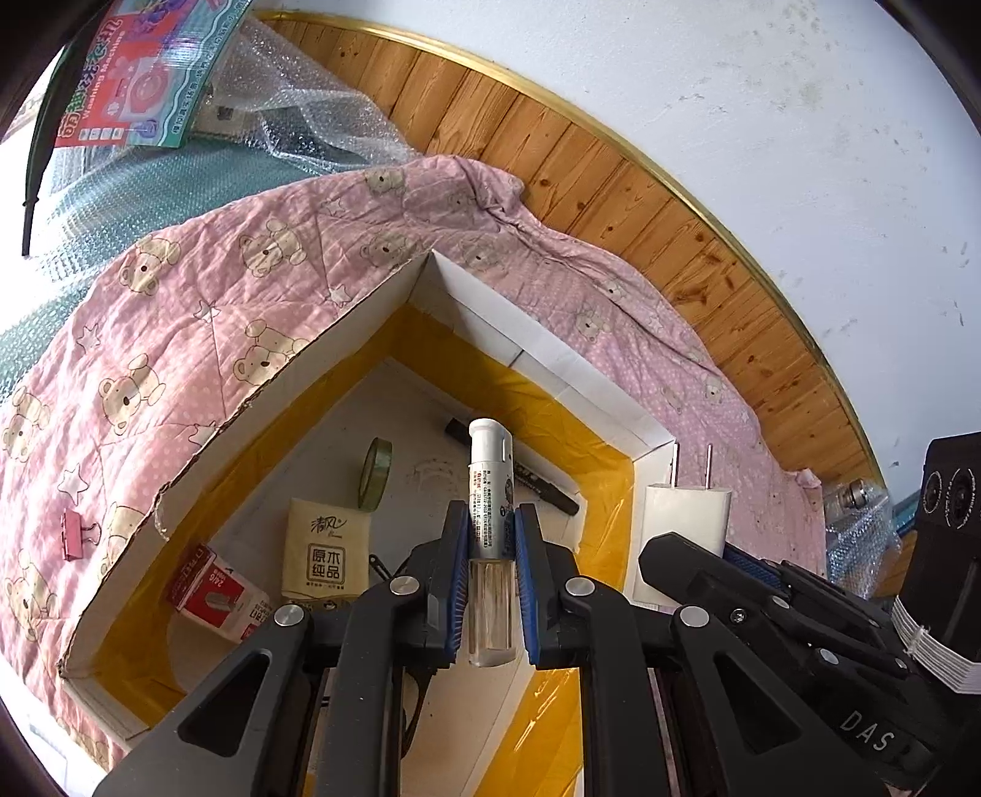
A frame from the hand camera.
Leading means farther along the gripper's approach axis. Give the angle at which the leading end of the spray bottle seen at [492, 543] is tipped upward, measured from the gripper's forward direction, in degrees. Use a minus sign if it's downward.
52
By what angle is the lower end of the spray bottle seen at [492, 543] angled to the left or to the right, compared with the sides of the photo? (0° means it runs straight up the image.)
0 degrees
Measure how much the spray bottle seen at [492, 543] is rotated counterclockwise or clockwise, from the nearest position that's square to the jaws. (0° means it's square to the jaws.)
0 degrees
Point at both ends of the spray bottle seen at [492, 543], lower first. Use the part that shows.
[492, 666] and [491, 418]
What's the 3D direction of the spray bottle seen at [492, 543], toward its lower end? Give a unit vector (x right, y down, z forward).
x=0.00, y=0.91, z=-0.42
